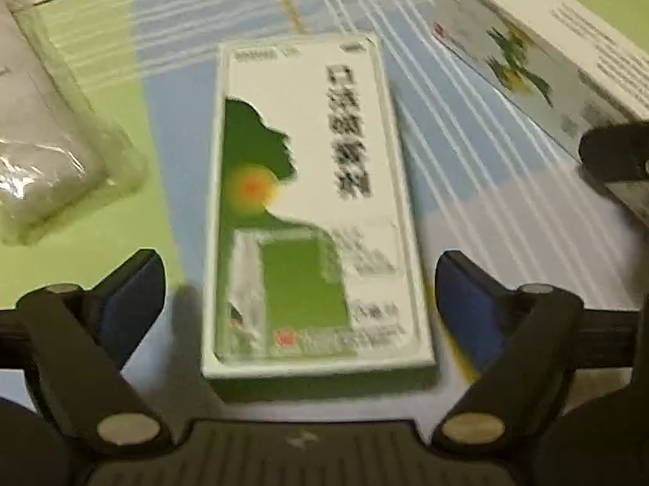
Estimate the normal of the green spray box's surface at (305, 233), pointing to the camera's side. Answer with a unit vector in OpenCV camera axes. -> [-0.02, -0.51, -0.86]
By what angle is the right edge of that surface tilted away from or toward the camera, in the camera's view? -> Toward by 3 degrees.
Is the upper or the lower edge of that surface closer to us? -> Lower.
